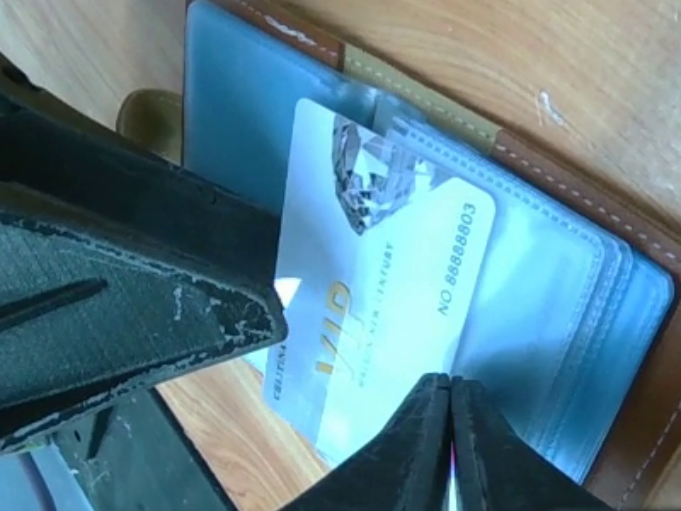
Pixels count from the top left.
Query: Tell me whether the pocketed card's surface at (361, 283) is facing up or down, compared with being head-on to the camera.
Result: Down.
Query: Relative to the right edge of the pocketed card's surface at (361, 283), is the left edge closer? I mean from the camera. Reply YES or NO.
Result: NO
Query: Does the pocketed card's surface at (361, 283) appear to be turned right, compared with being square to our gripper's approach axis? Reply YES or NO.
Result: NO
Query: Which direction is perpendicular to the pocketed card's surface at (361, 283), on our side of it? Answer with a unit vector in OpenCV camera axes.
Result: [-0.69, 0.24, -0.69]
